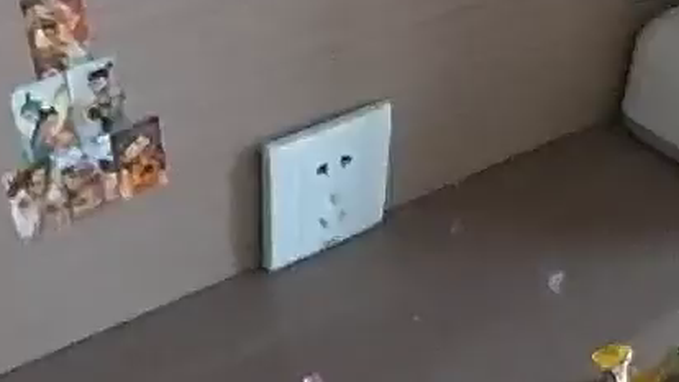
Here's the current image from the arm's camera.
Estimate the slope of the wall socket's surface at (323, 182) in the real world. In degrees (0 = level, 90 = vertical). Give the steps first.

Normal (right, down, forward): [0.61, 0.46, -0.65]
Up: [0.03, -0.82, -0.58]
Result: 89°

